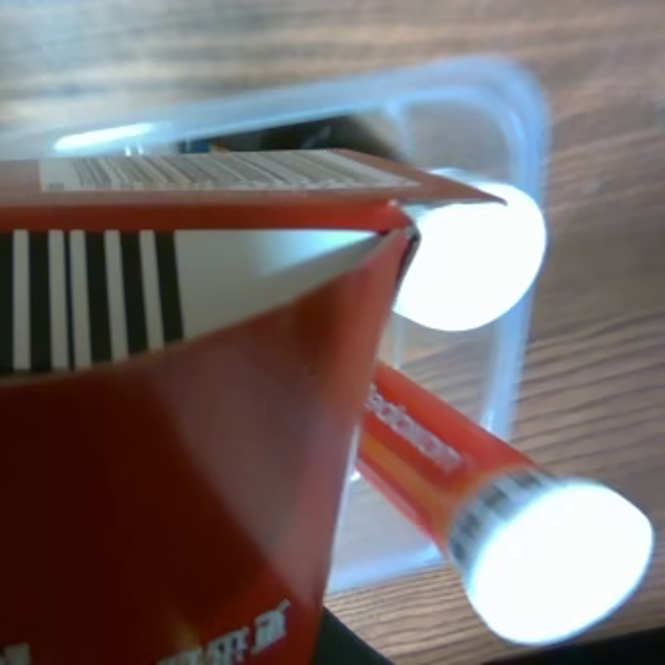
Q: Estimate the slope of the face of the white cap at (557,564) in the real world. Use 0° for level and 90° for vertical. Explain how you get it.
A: Normal (right, down, forward): x=0.41, y=0.34, z=-0.85
Up: x=0.49, y=0.38, z=-0.78
Result: 7°
